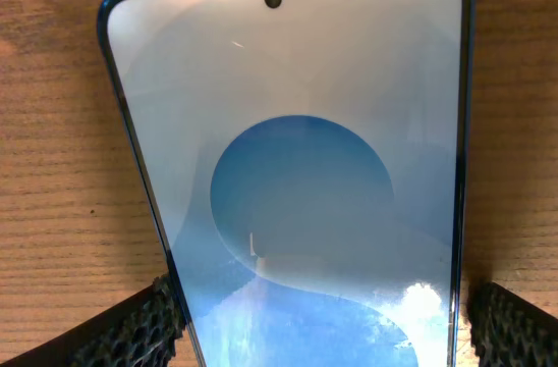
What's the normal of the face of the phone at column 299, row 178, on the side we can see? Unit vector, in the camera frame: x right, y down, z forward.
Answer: (-0.17, 0.34, -0.92)
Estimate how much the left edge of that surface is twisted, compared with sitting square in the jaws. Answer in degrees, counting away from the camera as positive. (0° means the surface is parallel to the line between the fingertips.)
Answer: 2
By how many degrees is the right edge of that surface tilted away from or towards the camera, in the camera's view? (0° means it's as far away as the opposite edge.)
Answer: 7° towards
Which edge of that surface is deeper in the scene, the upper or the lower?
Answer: lower
